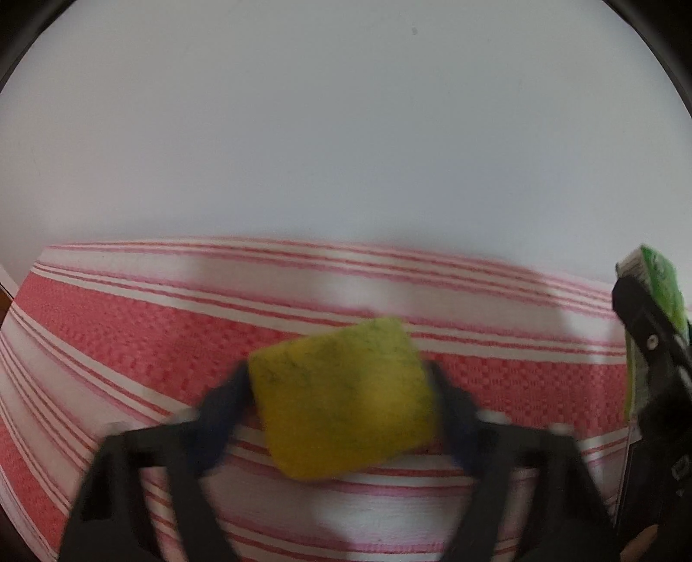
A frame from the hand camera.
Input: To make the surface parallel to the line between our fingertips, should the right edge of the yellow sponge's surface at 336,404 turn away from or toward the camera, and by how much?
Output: turn it 2 degrees away from the camera
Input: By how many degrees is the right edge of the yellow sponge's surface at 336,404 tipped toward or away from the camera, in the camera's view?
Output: 2 degrees toward
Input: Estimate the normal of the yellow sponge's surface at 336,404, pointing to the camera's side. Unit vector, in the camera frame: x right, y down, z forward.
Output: (-0.01, -0.47, -0.88)
